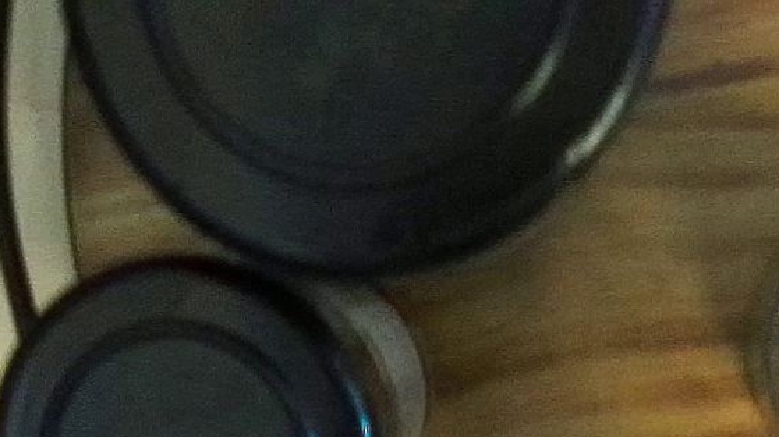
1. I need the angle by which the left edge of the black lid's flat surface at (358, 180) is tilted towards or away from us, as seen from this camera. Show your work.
Normal (right, down, forward): x=-0.06, y=0.04, z=-1.00
Result: away by 5 deg
